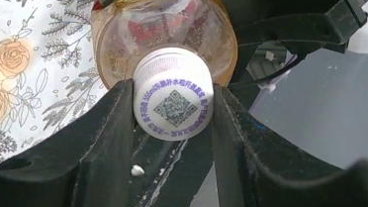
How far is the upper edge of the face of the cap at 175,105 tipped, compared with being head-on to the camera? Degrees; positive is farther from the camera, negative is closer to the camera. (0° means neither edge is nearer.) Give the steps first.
Normal (right, down, forward): x=0.06, y=0.52, z=-0.85
Result: -31

